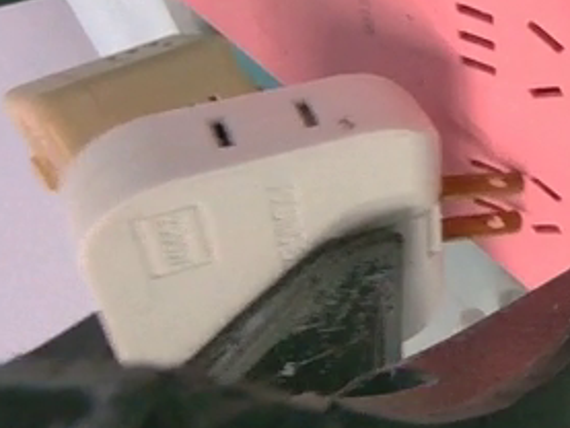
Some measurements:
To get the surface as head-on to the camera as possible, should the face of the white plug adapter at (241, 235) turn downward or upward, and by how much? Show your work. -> Normal (right, down, forward): [0.23, 0.65, -0.72]
Result: Turn it 43 degrees upward
